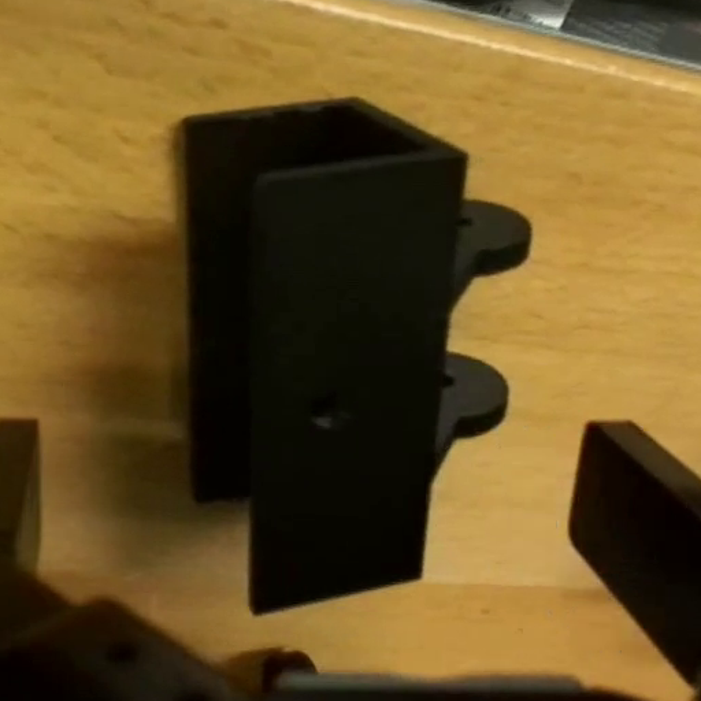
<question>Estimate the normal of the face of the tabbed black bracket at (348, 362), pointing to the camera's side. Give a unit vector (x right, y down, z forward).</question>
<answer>(0.40, 0.43, -0.81)</answer>
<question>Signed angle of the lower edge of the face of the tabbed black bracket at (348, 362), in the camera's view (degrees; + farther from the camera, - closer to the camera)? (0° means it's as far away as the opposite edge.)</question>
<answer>29</answer>
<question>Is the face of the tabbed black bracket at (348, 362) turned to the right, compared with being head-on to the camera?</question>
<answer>yes</answer>
